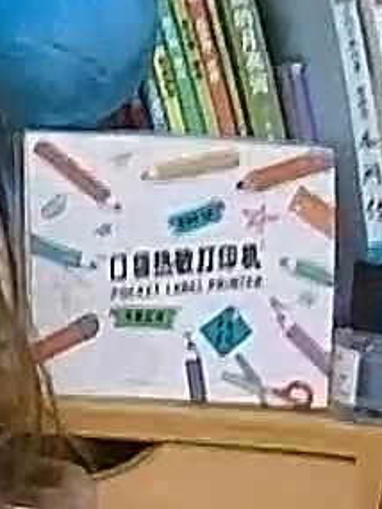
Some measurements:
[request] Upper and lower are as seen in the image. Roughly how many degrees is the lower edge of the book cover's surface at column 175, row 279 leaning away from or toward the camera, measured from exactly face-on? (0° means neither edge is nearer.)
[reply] 6 degrees away from the camera
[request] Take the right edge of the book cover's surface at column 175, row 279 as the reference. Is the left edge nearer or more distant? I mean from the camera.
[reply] nearer
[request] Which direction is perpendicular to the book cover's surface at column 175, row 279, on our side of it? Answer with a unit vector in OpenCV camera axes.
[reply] x=0.20, y=0.08, z=-0.98
